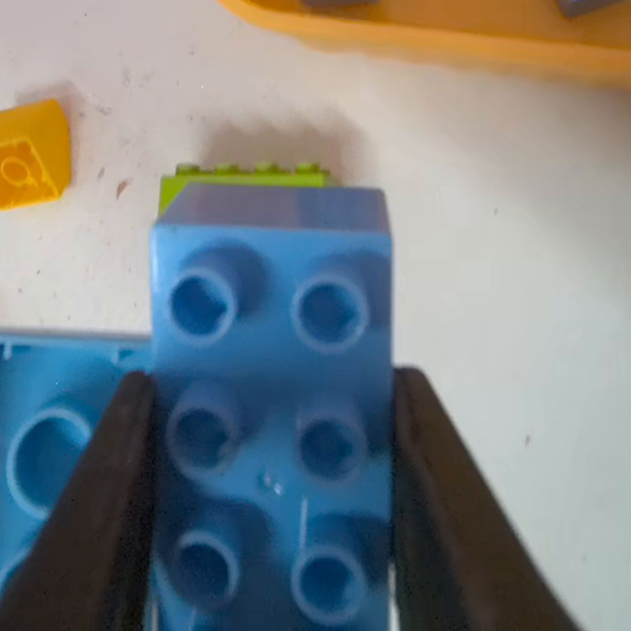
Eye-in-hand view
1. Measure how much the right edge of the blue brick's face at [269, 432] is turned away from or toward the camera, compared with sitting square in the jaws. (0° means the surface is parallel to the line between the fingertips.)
6 deg toward.
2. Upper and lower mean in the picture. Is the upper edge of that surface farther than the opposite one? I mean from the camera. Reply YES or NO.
NO
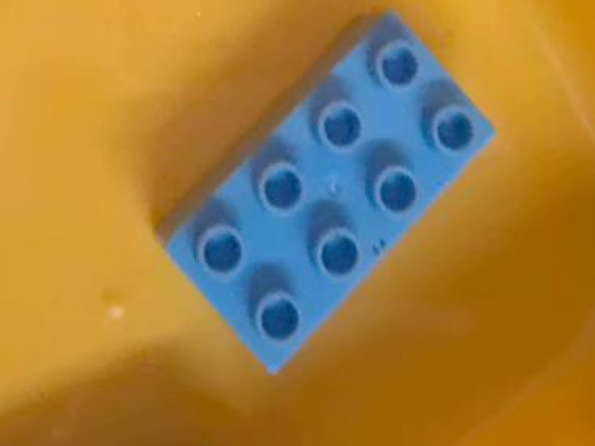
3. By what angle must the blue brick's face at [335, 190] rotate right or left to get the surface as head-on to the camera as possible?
Turn it 15 deg left.
